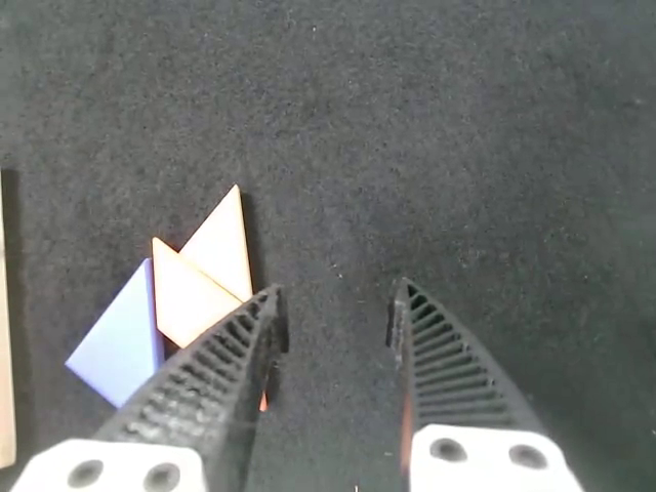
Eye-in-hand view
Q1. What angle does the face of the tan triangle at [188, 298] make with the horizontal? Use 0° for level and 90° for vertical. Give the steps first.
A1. Normal (right, down, forward): (-0.06, -0.22, -0.97)
Up: (-0.05, -0.23, -0.97)
Result: 1°

